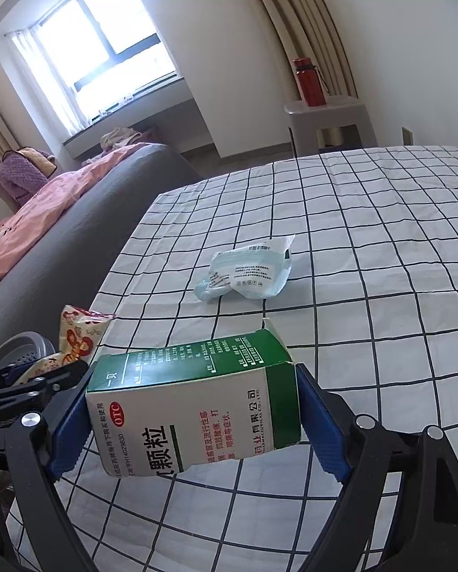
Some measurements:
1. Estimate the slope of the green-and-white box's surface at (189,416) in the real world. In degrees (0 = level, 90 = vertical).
45 degrees.
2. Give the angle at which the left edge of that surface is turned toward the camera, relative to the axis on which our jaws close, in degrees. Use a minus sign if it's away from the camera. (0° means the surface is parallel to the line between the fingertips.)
3
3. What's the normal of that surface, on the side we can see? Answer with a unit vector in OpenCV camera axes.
x=0.16, y=-0.17, z=-0.97
